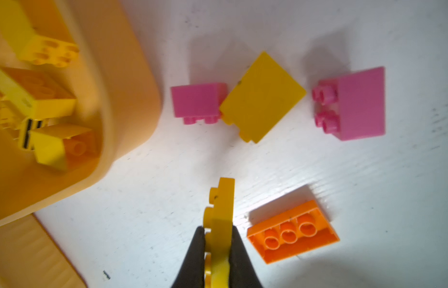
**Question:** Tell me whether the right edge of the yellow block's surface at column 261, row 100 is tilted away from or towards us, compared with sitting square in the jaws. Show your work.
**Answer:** Normal (right, down, forward): (-0.25, 0.29, -0.92)
Line between the fingertips: (1.00, 0.00, 0.05)
Result: Towards us

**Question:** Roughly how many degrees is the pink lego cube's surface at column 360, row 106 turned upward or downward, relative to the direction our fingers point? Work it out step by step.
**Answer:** Normal (right, down, forward): (-0.25, 0.30, -0.92)
Fingers: (-0.05, -0.46, 0.88)
Result: 9 degrees upward

